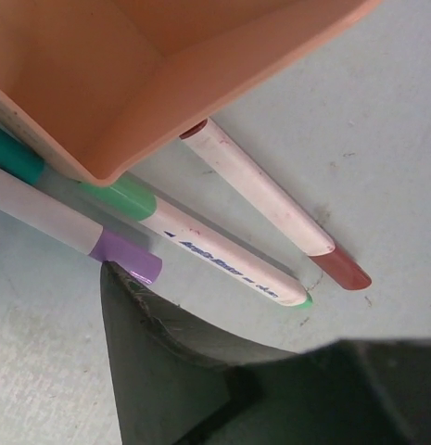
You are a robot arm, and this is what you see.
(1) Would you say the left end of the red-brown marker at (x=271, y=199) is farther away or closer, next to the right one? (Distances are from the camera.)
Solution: Closer.
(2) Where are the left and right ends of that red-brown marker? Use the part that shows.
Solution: (x=192, y=124) and (x=364, y=288)
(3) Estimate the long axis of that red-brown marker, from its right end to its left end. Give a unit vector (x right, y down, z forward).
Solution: (-0.61, -0.57, -0.55)
